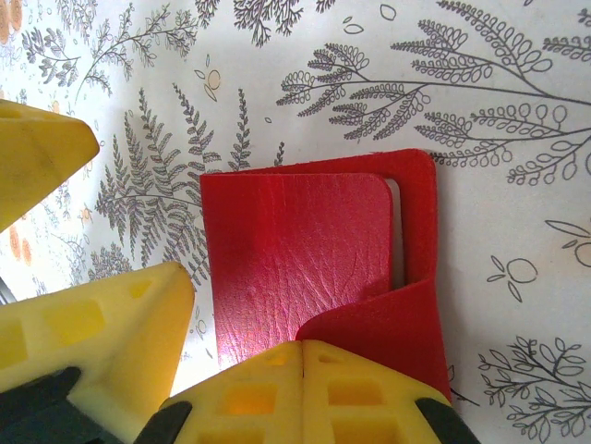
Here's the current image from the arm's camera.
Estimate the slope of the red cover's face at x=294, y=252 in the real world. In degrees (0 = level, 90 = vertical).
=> 4 deg
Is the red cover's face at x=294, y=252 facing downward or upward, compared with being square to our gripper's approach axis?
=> upward
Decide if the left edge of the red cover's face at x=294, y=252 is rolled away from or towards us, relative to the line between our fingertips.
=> away from us
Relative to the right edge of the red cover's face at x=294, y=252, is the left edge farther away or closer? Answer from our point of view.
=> farther away
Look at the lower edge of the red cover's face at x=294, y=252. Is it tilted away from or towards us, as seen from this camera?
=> away from us
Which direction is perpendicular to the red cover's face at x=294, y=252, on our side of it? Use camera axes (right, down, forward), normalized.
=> (-0.62, 0.17, -0.77)
